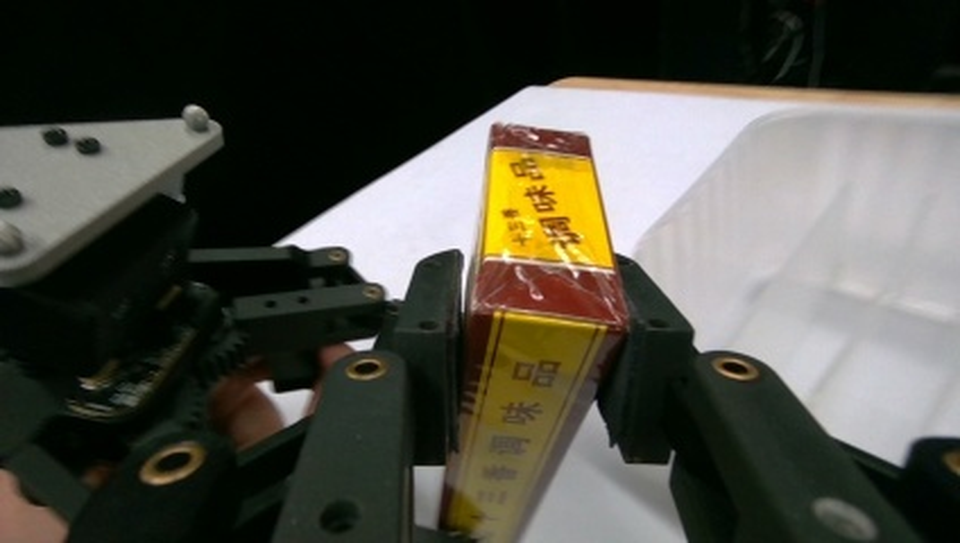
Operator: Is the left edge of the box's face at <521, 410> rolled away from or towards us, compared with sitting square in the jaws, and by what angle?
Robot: 0°.
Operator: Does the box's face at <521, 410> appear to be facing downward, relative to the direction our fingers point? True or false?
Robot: True.
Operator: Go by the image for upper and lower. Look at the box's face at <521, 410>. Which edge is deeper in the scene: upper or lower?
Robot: The lower edge.
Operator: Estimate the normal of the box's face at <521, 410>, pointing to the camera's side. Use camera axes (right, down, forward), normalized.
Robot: x=0.00, y=0.60, z=-0.80
